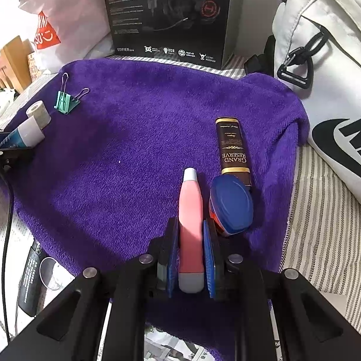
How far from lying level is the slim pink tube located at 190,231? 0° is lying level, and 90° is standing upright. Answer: 1°
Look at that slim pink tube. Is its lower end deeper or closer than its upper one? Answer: Closer
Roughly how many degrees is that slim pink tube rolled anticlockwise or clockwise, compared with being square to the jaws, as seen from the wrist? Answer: Anticlockwise by 2°
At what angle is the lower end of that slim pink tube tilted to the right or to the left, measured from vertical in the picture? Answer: To the right by 1°
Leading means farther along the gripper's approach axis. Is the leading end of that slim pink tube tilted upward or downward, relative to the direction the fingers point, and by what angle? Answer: Upward by 48°
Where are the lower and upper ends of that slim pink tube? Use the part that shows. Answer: 192,293 and 189,167
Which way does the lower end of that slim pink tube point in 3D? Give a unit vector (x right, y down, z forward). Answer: [0.00, 0.90, -0.44]
